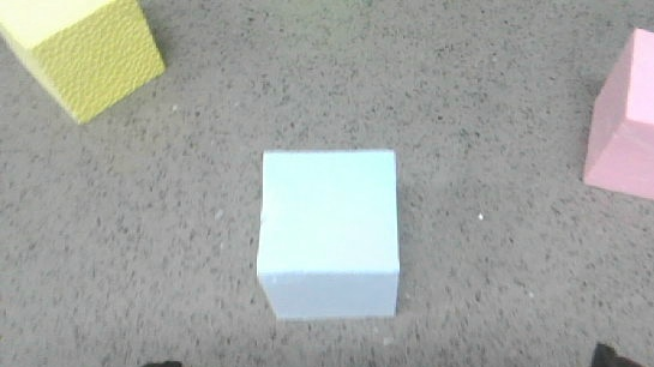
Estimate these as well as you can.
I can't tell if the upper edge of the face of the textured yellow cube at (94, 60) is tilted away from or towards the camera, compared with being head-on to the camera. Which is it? towards
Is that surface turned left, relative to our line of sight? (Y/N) N
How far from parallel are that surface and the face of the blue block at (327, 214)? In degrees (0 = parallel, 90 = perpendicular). 89 degrees
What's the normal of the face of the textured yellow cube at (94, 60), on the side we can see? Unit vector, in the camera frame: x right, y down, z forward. [0.67, 0.62, -0.41]
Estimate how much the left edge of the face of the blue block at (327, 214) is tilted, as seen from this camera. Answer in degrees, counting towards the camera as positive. -3
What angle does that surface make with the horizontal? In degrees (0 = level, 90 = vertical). 1 degree
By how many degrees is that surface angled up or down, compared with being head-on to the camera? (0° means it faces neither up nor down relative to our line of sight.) up by 29 degrees
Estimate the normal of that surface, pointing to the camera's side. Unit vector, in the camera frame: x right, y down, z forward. [-0.04, -0.53, -0.85]
